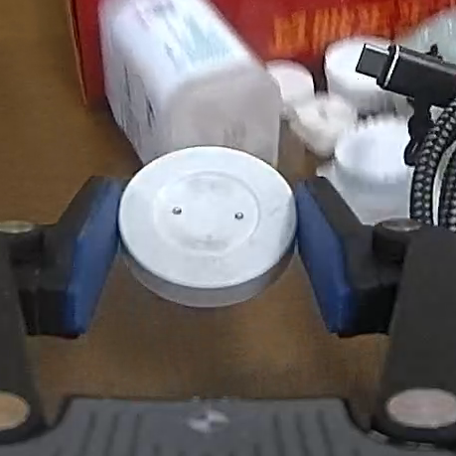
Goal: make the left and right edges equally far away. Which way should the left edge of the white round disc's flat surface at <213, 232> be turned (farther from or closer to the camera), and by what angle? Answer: Turn it farther from the camera by 1 degree.
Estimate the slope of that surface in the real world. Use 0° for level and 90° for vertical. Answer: 14 degrees.
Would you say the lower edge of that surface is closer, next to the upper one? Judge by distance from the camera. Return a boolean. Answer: True
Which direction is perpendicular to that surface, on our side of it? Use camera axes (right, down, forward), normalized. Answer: [0.03, -0.52, -0.85]
